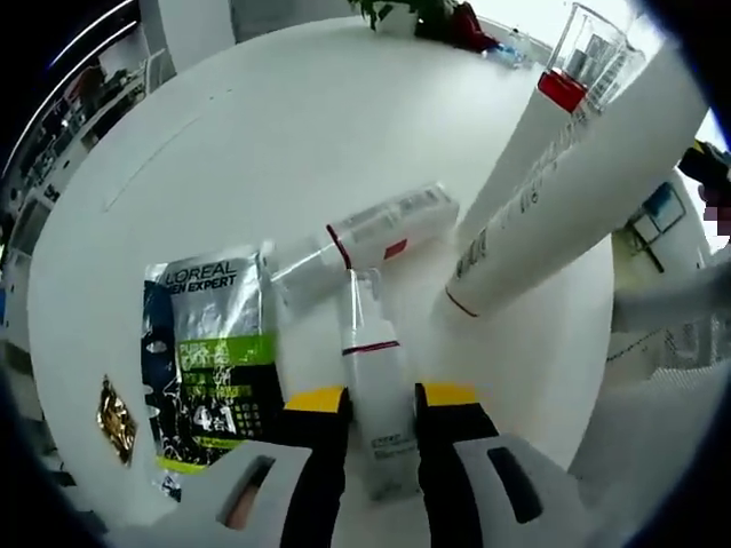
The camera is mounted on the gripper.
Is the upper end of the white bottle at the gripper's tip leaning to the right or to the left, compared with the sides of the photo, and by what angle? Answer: 11° to the left
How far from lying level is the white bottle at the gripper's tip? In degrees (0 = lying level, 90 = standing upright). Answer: 7°
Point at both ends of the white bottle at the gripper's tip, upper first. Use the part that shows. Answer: (x=358, y=269) and (x=401, y=496)
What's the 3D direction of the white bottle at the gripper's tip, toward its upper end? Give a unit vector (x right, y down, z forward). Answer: x=-0.16, y=-0.86, z=0.49
